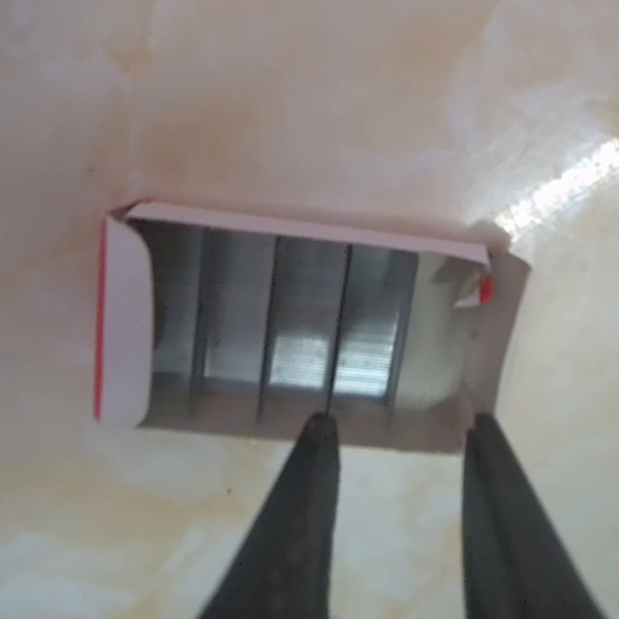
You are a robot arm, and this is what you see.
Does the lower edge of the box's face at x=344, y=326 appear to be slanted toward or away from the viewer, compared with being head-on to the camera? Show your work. Normal (right, down, forward): [-0.07, 0.53, -0.85]
Result: Away from the viewer.
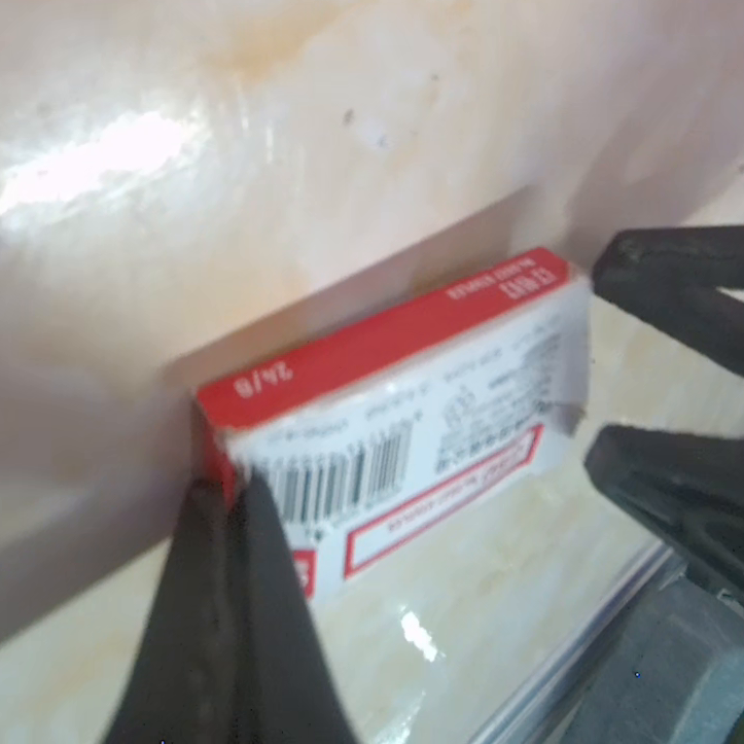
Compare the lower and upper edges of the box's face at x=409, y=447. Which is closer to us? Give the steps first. Normal (right, down, forward): [0.63, 0.53, -0.57]
Result: The upper edge.
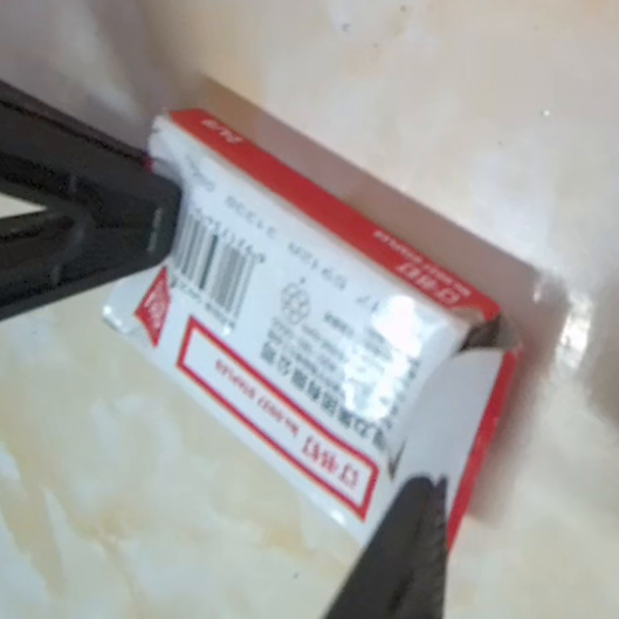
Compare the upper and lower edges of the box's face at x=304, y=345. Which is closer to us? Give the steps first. Normal (right, down, forward): [-0.66, 0.26, -0.70]
Result: The upper edge.
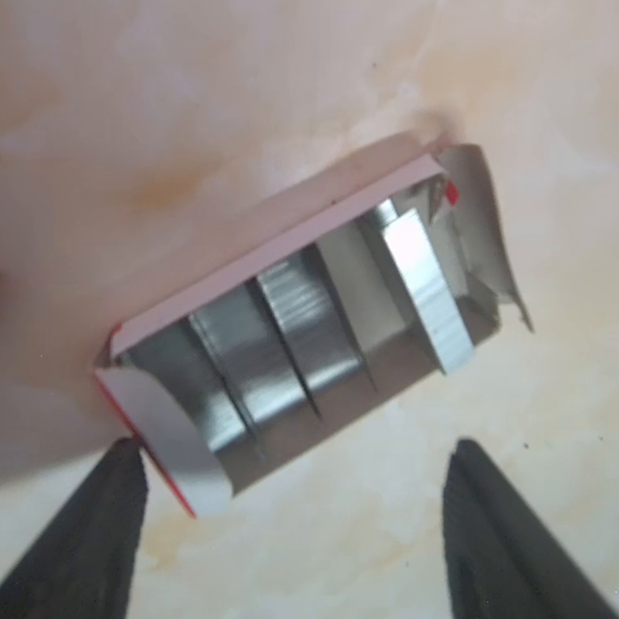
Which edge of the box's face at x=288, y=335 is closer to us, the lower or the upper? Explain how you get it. Normal (right, down, forward): [0.35, 0.48, -0.80]
Result: The upper edge.
